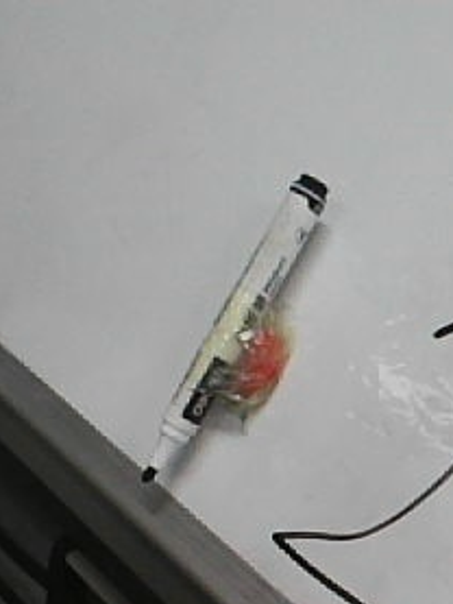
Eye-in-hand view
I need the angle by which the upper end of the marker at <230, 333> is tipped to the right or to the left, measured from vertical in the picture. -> to the right by 30°
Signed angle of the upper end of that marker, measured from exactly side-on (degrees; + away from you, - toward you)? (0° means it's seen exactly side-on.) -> 1
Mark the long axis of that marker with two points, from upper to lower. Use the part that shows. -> <318, 180> and <145, 482>
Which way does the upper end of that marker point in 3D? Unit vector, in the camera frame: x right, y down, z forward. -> [0.51, -0.86, 0.04]
